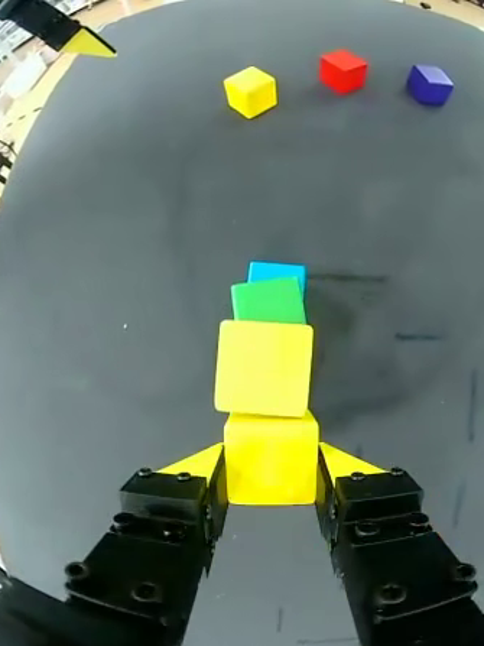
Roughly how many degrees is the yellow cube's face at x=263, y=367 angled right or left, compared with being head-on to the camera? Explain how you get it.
Normal (right, down, forward): x=-0.15, y=-0.14, z=-0.98
Result: 5° left
